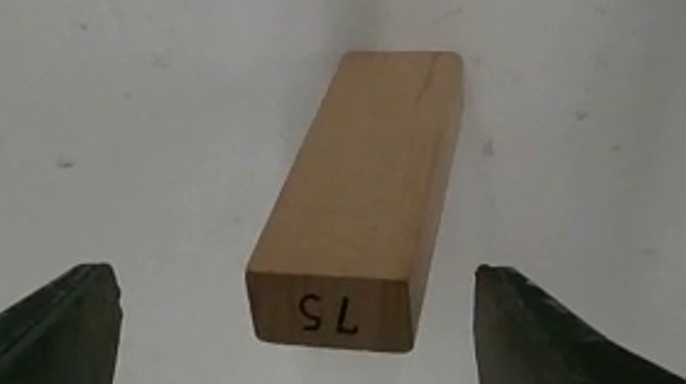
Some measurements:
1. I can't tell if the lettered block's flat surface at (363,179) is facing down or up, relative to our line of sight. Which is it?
up
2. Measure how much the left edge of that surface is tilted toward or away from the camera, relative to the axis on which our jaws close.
away from the camera by 5°
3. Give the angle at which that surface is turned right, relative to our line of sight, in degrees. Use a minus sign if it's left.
-7
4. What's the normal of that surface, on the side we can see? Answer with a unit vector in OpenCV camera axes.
(-0.08, -0.83, -0.56)
